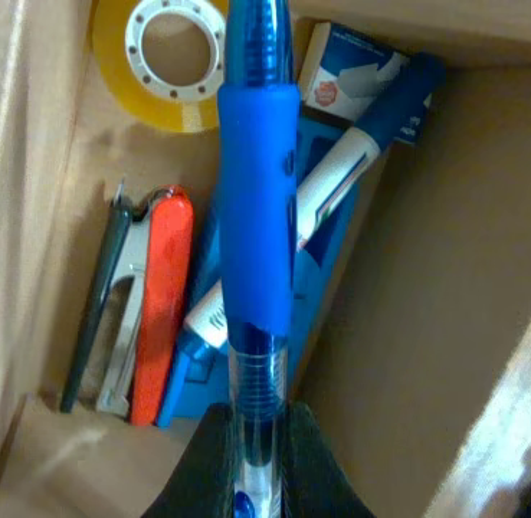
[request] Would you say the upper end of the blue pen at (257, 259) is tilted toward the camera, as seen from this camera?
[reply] yes
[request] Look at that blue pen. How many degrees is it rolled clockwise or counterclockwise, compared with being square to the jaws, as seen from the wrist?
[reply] 0 degrees
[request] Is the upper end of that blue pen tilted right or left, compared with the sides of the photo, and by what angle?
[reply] 0 degrees
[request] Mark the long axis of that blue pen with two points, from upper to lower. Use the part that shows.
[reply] (257, 0) and (257, 517)
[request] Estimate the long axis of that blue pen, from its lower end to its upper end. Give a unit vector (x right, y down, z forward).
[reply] x=0.01, y=-0.94, z=-0.35
